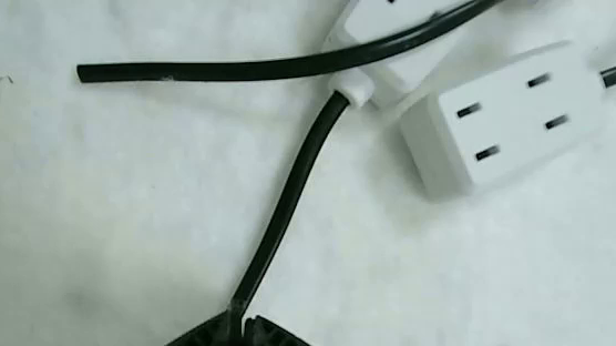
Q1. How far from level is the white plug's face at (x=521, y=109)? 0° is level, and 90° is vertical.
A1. 2°

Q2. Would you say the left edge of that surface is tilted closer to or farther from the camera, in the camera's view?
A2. Closer to the camera

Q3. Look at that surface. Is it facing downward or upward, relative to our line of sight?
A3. Upward

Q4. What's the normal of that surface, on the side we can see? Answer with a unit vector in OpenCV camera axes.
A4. [0.21, -0.24, -0.95]

